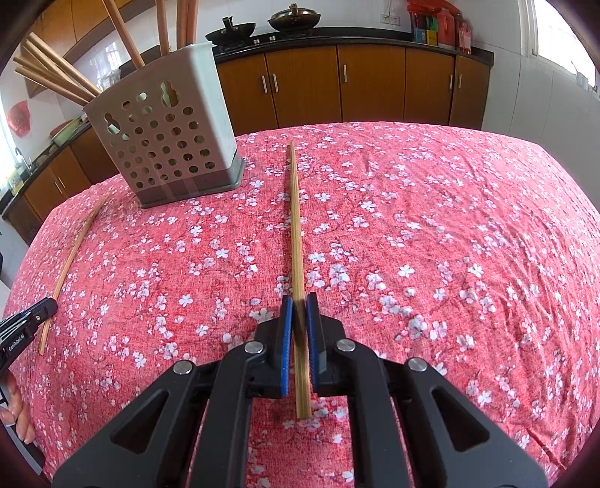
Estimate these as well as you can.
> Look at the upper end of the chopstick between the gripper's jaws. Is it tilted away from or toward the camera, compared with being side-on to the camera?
away from the camera
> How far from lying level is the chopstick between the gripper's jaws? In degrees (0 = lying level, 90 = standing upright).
1 deg
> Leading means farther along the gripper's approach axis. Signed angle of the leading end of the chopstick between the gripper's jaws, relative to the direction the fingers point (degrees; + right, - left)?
-3
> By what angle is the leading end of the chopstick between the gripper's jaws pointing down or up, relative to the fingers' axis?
36 deg up
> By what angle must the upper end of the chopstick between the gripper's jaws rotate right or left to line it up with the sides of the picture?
turn it 2 deg right
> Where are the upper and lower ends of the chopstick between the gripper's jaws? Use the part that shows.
(292, 140) and (304, 418)
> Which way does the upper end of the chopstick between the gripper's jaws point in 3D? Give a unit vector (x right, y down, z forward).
x=-0.04, y=-0.77, z=0.64
